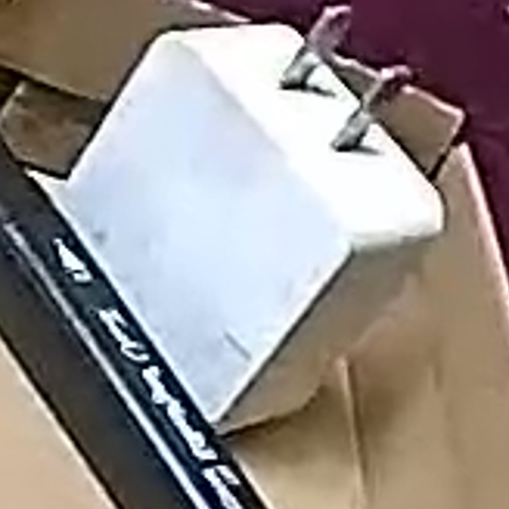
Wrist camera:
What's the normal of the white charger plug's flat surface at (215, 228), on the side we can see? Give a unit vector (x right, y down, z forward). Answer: (-0.62, 0.14, -0.77)
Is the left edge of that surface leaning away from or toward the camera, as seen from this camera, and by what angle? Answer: 40 deg away from the camera
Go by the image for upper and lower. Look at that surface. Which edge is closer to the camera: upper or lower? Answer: The upper edge
